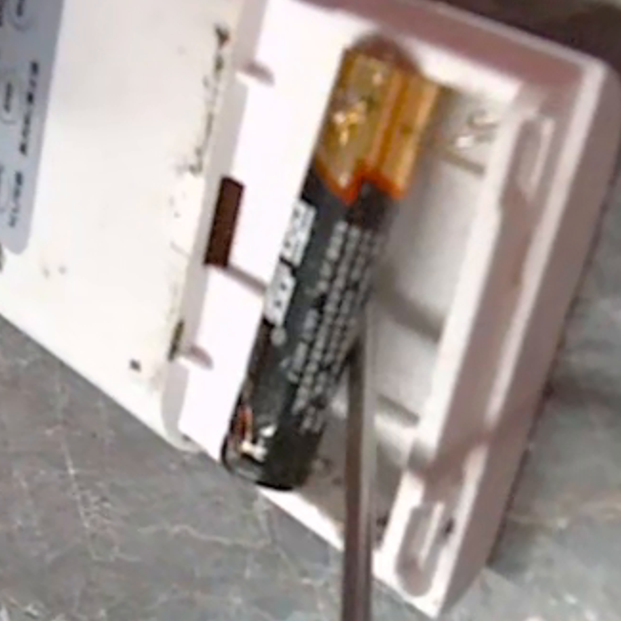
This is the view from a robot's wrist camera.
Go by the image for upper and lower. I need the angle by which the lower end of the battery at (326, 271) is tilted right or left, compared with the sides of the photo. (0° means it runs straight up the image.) left by 18°
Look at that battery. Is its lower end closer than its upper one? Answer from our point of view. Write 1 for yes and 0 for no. 0
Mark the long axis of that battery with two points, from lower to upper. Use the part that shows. (257, 485) and (398, 49)
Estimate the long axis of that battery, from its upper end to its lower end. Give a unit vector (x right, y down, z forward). x=-0.31, y=0.88, z=0.35
